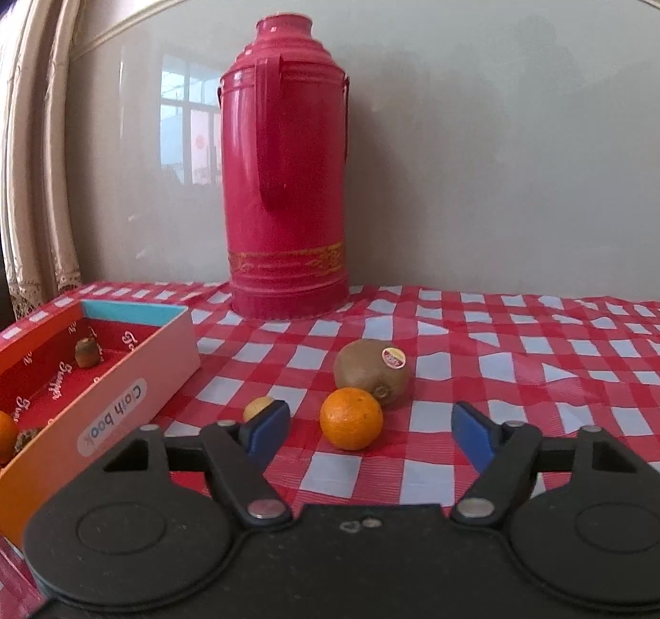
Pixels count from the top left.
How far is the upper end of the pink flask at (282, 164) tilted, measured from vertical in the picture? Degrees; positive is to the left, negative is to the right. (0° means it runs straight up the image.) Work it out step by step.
Ends: upper (288, 13); lower (289, 319)
Result: 0

